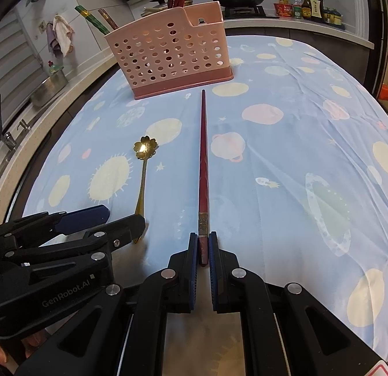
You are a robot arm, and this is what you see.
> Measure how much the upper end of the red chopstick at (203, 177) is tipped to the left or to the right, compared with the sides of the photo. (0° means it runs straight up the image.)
0°
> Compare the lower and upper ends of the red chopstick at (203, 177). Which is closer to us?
the lower end
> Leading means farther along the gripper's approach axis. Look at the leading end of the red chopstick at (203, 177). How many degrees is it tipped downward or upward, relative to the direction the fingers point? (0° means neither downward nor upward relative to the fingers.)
44° upward
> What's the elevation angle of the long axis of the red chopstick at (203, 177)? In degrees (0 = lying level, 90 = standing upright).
1°
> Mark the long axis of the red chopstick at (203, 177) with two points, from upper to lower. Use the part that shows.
(203, 89) and (203, 266)
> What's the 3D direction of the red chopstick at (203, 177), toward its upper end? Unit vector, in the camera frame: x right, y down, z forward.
(0.03, -0.84, 0.54)
